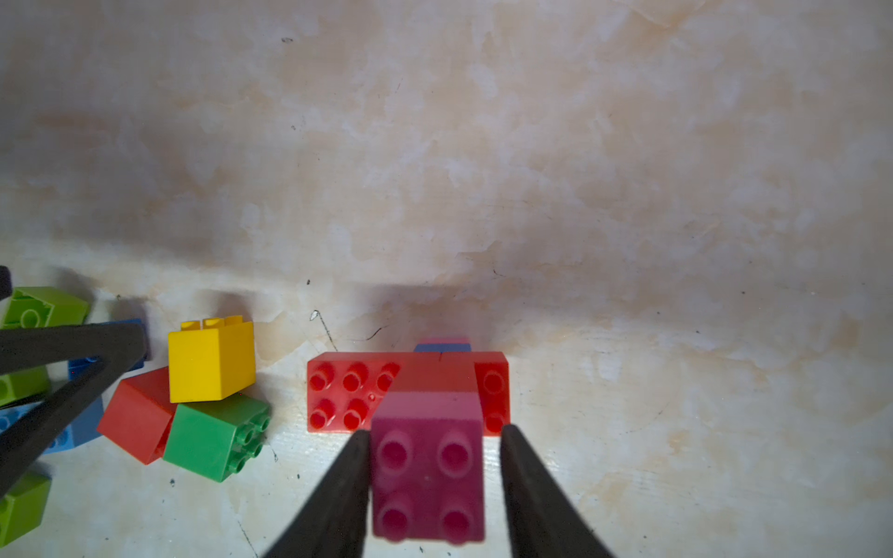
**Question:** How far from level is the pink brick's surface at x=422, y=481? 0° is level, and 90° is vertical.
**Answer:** 2°

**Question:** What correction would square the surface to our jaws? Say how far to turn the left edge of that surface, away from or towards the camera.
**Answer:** Turn it 4° towards the camera

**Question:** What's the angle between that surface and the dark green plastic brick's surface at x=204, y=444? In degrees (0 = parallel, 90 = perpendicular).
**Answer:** 2°

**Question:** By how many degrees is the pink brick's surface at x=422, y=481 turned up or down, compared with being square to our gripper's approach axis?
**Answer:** 31° up

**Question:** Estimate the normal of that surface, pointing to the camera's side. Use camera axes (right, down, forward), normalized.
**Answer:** [-0.03, -0.05, -1.00]

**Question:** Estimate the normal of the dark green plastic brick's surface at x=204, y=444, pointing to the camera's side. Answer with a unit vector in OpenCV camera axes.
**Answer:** [-0.05, -0.01, -1.00]

